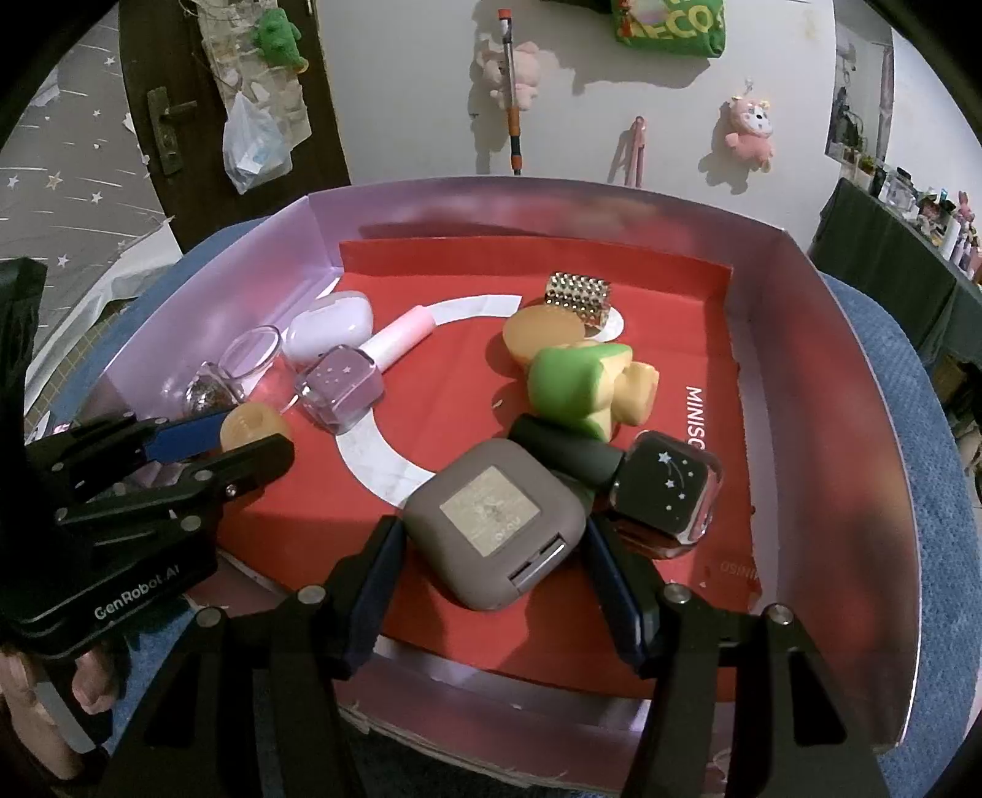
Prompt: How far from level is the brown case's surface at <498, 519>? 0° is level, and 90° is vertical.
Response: 3°.

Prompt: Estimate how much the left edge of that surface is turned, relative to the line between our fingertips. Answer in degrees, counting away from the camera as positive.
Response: 5

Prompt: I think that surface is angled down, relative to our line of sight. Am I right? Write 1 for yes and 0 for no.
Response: 0

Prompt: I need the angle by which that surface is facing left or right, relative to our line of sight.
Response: Left by 4°.

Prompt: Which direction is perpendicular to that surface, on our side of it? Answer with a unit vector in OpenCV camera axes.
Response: (-0.08, -0.68, -0.73)

